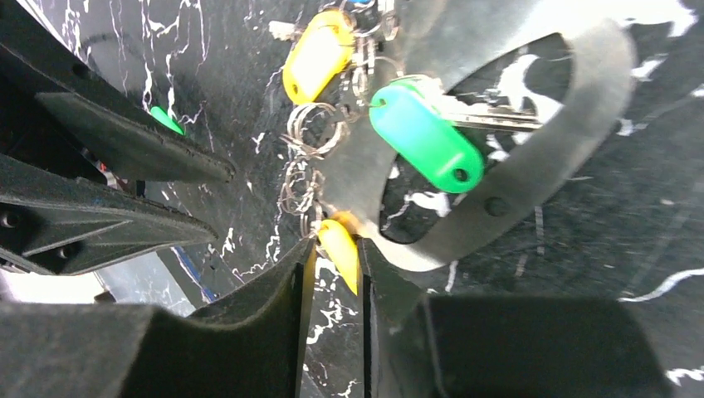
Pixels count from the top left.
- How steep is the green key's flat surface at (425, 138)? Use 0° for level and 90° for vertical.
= 8°
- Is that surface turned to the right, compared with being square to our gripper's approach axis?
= no
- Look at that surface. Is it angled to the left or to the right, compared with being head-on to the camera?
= left
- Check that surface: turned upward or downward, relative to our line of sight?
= down
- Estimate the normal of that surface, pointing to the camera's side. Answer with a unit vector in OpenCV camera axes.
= [-0.55, 0.43, -0.71]
